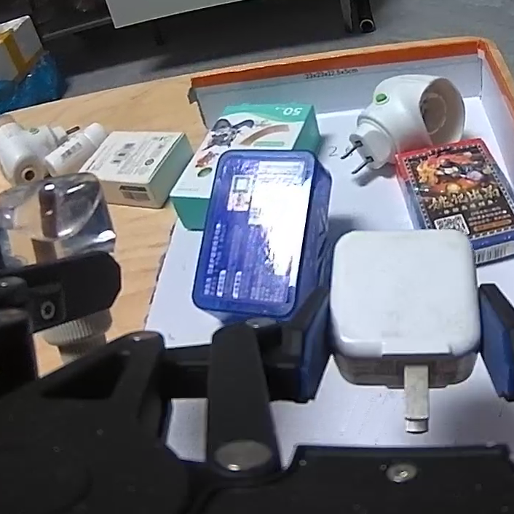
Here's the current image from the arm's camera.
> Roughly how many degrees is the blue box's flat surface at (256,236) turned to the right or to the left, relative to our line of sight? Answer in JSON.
{"direction": "left", "degrees": 23}
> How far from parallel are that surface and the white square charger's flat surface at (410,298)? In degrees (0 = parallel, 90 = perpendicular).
18 degrees.
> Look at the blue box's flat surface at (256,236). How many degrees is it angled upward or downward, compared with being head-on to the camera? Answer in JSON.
{"direction": "up", "degrees": 20}
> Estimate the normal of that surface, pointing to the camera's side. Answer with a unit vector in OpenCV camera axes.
[-0.37, -0.28, -0.88]
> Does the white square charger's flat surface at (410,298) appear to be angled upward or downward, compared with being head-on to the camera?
Up.
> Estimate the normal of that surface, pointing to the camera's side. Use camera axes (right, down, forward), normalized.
[-0.21, -0.54, -0.82]
